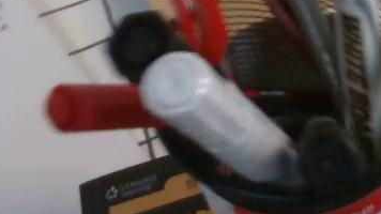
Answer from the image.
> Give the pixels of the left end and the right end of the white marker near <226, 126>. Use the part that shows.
<149, 66> and <301, 184>
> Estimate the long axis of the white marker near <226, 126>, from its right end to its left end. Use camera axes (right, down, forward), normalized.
x=-0.49, y=-0.38, z=-0.78
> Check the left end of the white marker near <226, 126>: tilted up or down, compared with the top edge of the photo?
Up.
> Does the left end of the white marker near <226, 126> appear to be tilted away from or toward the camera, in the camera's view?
Toward.
